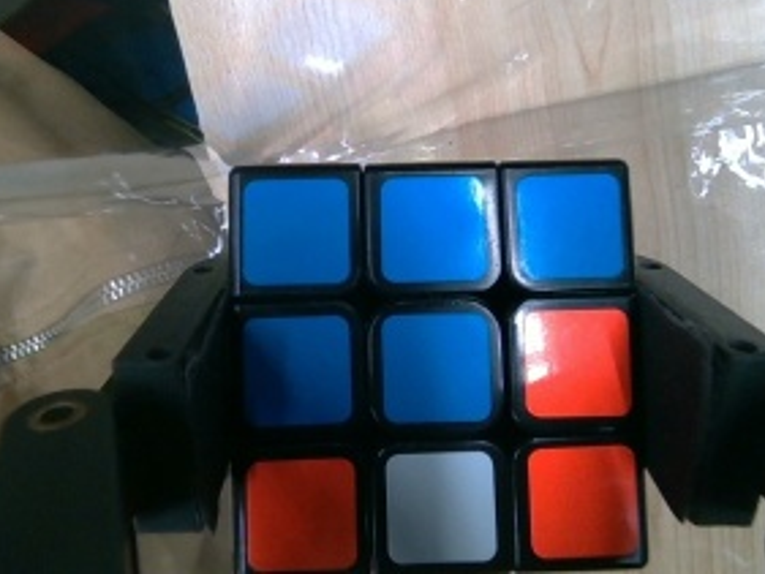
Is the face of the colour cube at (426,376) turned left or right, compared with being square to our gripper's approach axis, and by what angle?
0°
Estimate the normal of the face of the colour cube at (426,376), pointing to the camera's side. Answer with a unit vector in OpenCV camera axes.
(0.03, -0.06, -1.00)
